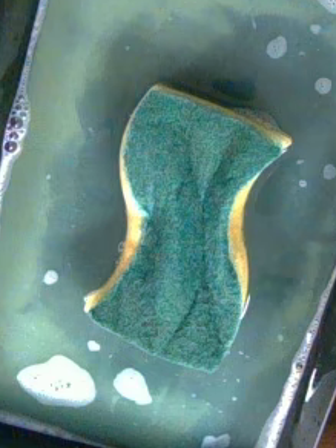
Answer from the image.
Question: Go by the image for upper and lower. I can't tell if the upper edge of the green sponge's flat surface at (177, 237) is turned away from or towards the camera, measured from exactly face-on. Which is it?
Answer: Towards

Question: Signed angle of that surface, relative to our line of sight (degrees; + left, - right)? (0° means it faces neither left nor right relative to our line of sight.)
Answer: 6

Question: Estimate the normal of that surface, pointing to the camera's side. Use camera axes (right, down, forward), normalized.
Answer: [-0.12, 0.20, -0.97]

